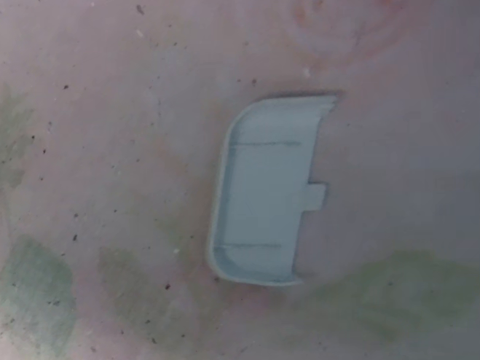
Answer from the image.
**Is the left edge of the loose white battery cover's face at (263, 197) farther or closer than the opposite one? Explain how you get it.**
Normal (right, down, forward): [0.39, -0.15, -0.91]
Result: closer

